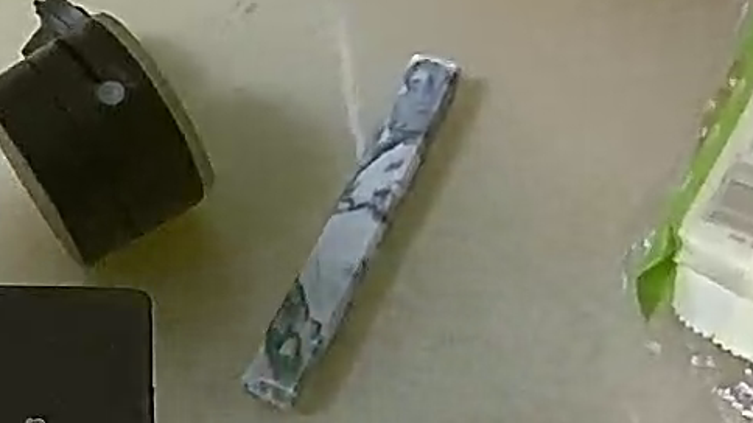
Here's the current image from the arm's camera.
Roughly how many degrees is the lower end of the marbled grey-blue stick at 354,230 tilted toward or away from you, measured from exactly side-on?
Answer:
toward by 33 degrees
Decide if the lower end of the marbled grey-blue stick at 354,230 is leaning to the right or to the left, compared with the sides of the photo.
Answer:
left
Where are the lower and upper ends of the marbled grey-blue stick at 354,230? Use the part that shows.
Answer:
261,401 and 441,56
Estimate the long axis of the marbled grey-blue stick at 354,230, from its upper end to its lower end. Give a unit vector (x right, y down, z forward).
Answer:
x=-0.38, y=0.74, z=-0.55
